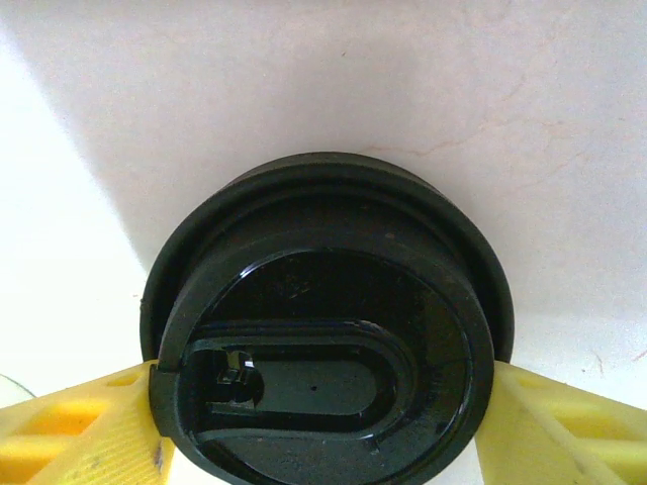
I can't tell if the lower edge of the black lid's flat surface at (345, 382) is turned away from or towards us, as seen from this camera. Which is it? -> Away.
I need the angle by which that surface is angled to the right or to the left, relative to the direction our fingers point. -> 1 degree left.
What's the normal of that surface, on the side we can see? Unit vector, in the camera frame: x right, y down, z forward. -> [-0.02, 0.30, -0.96]
